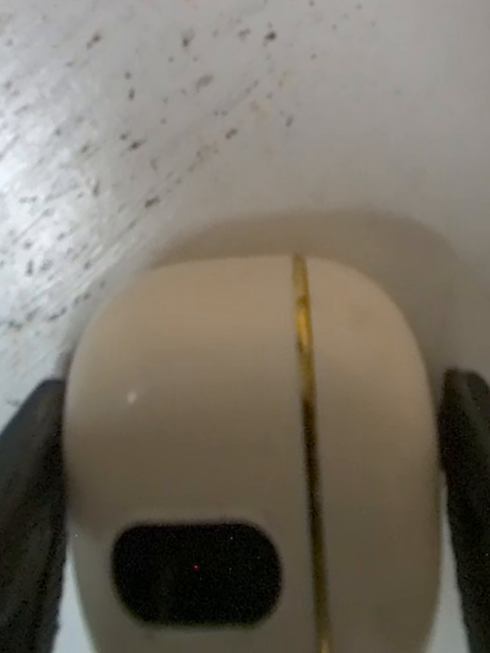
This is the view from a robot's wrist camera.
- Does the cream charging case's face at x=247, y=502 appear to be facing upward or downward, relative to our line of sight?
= downward
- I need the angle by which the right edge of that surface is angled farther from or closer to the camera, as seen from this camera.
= 1° farther from the camera
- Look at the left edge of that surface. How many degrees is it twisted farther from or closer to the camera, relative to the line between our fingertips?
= 1° closer to the camera
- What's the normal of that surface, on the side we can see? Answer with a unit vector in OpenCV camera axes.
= (0.01, 0.40, -0.92)
